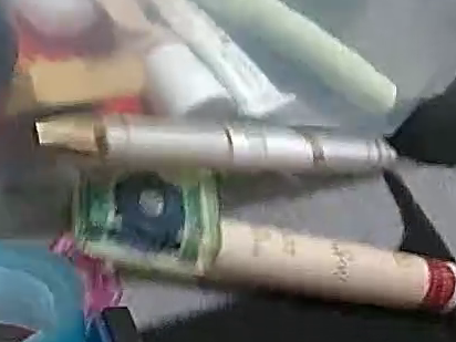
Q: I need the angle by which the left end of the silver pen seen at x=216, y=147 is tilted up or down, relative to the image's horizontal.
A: 4 degrees up.
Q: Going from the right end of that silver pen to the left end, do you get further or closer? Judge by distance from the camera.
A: Closer.
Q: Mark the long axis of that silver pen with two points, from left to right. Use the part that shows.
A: x=35, y=134 and x=396, y=160
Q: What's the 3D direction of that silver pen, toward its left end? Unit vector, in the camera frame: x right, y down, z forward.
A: [-0.75, -0.03, -0.67]
